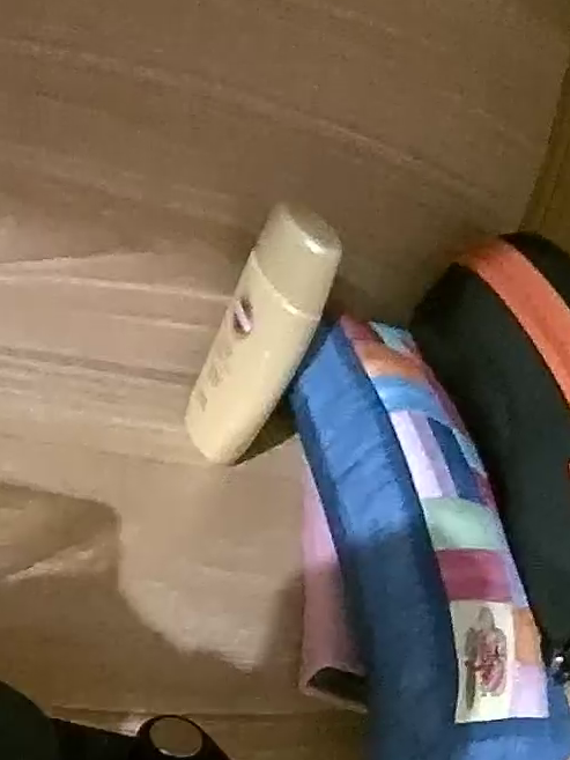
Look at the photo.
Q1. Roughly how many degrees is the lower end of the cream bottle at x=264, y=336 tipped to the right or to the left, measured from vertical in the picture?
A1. left by 24 degrees

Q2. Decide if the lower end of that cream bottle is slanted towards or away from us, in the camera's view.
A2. away

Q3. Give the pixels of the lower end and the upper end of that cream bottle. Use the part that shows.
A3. x=204, y=455 and x=314, y=213

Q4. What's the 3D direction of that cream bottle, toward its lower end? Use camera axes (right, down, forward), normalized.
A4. [-0.44, 0.75, 0.50]

